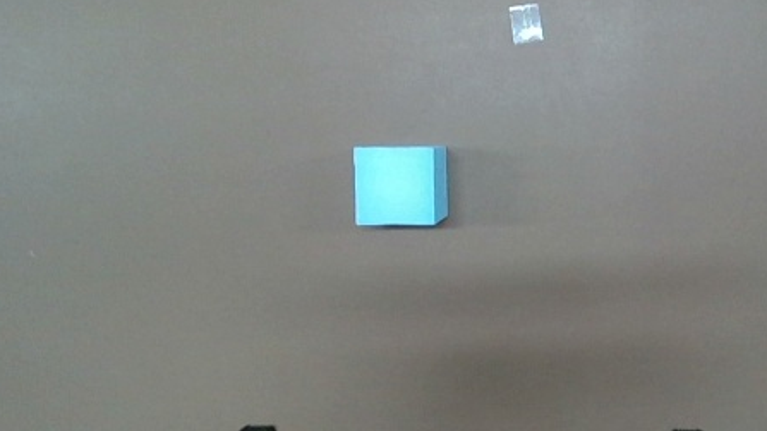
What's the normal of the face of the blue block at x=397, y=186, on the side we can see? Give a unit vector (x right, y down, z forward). x=-0.24, y=0.14, z=-0.96
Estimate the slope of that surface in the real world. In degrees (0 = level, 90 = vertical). 0 degrees
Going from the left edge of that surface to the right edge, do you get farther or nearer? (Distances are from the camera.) Nearer
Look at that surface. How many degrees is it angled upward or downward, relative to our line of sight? 6 degrees down
